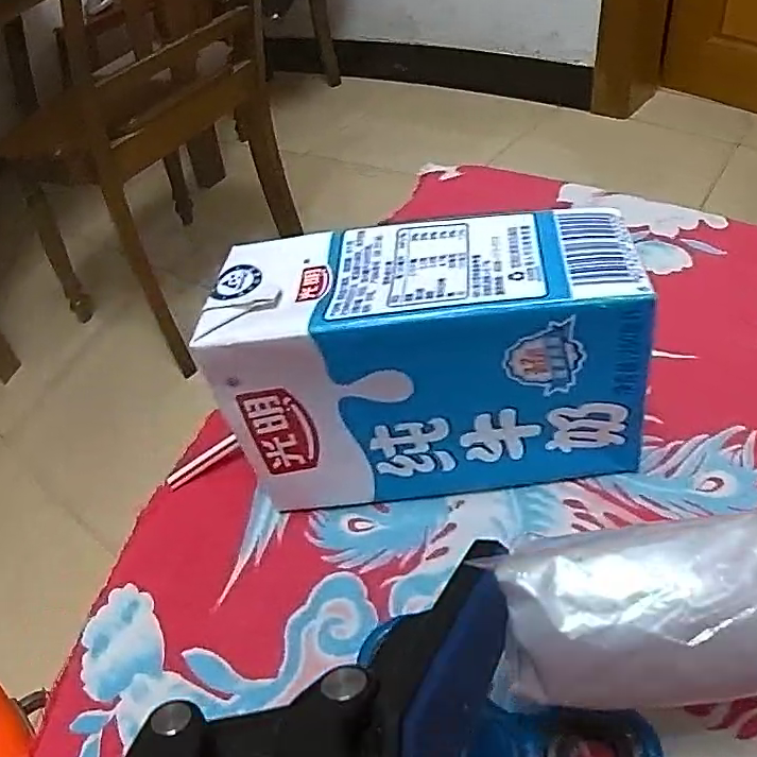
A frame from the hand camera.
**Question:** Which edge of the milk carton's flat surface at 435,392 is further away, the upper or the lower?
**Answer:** lower

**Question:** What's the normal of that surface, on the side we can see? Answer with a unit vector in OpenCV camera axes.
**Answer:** x=-0.06, y=0.71, z=-0.70

